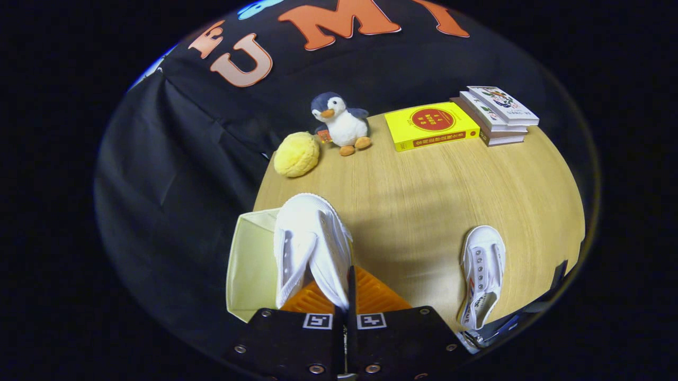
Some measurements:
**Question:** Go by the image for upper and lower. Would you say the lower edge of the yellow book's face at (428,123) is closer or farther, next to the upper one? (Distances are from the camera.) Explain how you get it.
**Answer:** Normal (right, down, forward): [-0.44, -0.49, -0.76]
Result: closer

